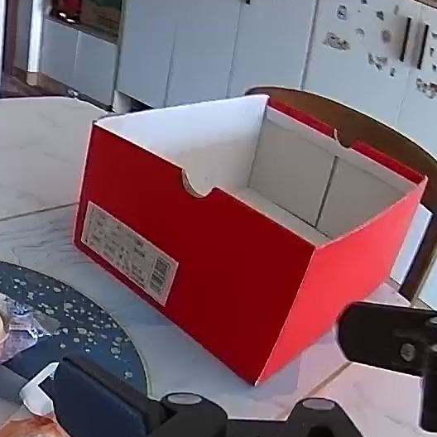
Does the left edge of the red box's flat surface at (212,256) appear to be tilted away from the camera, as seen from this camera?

yes

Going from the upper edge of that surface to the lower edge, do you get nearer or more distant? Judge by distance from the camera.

more distant

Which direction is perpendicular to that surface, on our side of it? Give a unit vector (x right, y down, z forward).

[-0.57, 0.20, -0.80]

